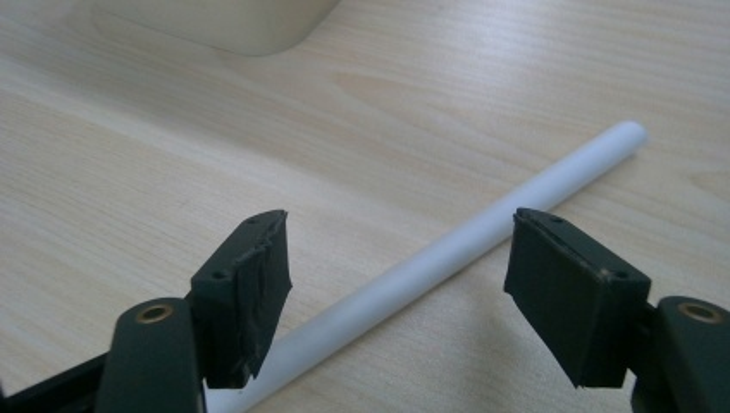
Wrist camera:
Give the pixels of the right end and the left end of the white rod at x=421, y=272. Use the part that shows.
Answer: x=642, y=127 and x=208, y=410
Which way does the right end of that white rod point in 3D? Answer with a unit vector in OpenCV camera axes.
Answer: (0.84, -0.50, 0.20)
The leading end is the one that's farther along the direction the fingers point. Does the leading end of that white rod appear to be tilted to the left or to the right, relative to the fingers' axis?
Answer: Right.
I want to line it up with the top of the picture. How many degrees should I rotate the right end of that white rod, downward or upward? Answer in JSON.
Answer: {"turn": "down", "degrees": 33}
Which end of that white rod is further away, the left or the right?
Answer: Right.
